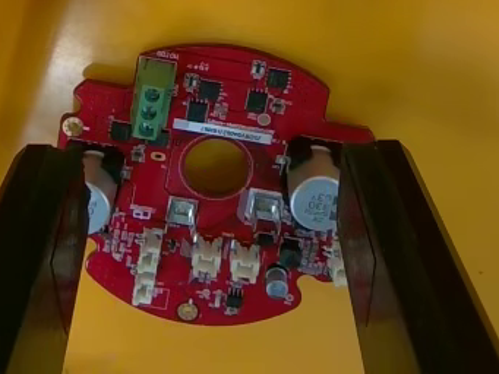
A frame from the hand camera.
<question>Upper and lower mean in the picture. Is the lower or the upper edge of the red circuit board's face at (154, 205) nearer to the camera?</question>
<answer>the upper edge</answer>
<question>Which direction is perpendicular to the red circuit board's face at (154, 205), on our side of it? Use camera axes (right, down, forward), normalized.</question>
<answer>x=0.02, y=0.60, z=-0.80</answer>
